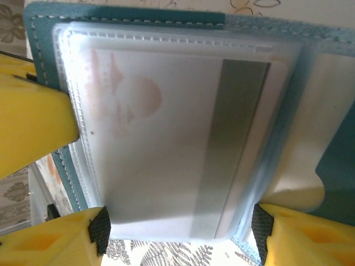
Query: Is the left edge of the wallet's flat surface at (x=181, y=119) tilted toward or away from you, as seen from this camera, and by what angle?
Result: 0 degrees
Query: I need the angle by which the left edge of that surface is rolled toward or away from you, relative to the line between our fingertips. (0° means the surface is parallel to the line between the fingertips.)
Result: 1 degree away
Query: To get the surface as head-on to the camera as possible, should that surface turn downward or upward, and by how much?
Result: turn it 28 degrees up
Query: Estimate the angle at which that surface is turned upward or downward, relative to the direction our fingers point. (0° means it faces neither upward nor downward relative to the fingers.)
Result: 6 degrees down
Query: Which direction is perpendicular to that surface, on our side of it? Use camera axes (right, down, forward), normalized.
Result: [-0.02, 0.52, -0.85]
